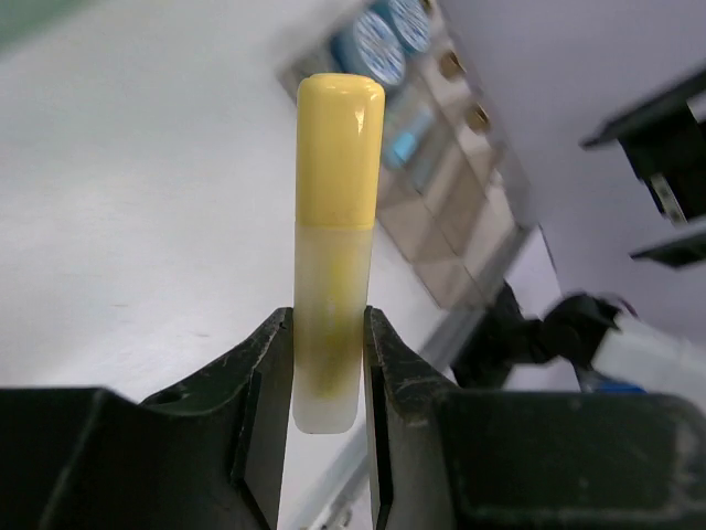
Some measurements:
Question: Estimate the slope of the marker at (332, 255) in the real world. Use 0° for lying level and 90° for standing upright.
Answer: 24°

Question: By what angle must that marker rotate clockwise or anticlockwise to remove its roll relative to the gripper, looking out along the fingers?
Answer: turn it anticlockwise by 3°

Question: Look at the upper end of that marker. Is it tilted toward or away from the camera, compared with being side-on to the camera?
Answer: toward

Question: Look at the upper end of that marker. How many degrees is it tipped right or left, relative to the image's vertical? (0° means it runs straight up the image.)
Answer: right by 2°

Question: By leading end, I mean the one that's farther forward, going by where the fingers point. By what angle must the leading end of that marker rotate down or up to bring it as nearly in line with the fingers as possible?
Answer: turn it down by 61°

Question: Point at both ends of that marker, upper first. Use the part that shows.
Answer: (339, 73) and (325, 434)

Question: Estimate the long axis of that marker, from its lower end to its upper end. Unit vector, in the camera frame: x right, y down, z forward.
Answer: (0.05, -0.93, -0.36)

